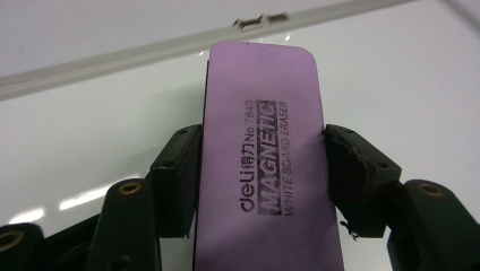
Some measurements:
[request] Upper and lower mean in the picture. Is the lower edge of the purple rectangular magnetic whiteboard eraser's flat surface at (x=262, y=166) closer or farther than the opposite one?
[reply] closer
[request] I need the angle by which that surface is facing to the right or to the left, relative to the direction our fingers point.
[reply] to the right by 9 degrees
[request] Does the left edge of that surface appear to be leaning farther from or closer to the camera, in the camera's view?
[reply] closer to the camera
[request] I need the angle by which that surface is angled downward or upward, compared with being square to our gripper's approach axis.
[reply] upward by 42 degrees
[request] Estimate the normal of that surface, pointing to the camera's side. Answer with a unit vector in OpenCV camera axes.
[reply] x=0.12, y=-0.41, z=-0.91
